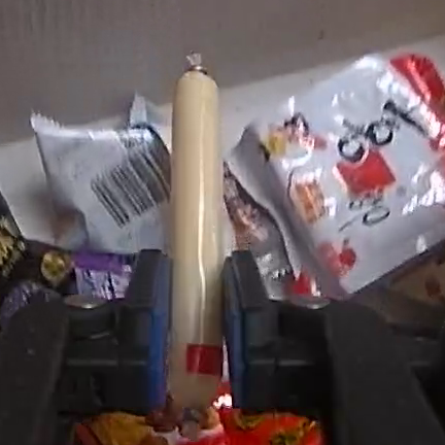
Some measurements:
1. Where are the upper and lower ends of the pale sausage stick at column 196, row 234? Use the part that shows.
column 195, row 55 and column 197, row 413
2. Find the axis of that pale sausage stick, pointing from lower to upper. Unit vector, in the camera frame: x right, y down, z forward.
[-0.02, -0.87, 0.49]
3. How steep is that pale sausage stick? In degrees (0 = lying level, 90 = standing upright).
11 deg
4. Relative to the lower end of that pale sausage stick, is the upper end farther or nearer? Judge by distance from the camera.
farther
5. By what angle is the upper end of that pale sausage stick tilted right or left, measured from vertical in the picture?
0 deg
